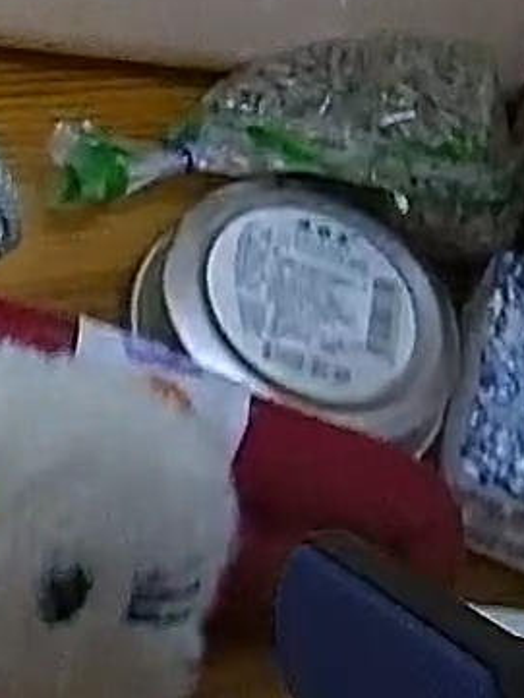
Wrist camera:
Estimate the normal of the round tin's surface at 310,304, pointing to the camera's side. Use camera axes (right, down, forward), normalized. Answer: [0.35, -0.54, -0.76]
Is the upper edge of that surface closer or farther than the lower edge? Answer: Farther
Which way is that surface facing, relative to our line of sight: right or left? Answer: Right
